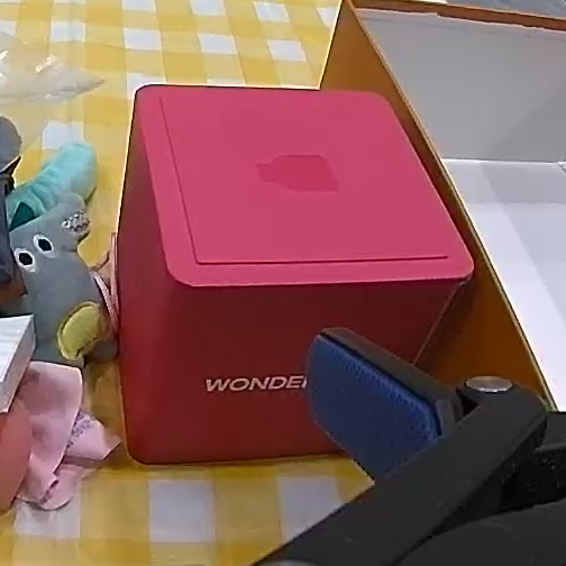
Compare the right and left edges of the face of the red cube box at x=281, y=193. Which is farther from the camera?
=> The right edge.
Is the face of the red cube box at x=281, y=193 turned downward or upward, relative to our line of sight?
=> Upward.
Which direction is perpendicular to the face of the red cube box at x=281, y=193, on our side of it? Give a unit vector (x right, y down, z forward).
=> [0.23, -0.67, -0.71]
